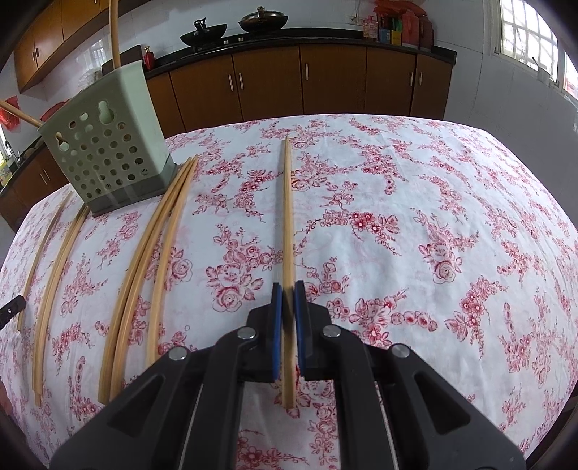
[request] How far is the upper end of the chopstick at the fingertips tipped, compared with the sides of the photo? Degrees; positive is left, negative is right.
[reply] 1
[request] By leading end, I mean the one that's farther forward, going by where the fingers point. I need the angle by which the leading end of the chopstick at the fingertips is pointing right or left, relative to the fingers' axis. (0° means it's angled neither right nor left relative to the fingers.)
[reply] 0 degrees
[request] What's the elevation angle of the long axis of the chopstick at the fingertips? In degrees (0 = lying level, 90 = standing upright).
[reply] 1 degree
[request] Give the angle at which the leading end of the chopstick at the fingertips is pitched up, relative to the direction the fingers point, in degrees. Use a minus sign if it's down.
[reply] 34
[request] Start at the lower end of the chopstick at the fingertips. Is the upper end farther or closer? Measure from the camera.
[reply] farther
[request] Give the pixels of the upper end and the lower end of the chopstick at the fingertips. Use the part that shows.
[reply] 287,136 and 289,408
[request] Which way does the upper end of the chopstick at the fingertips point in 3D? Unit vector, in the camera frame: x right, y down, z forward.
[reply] [-0.01, -0.76, 0.65]
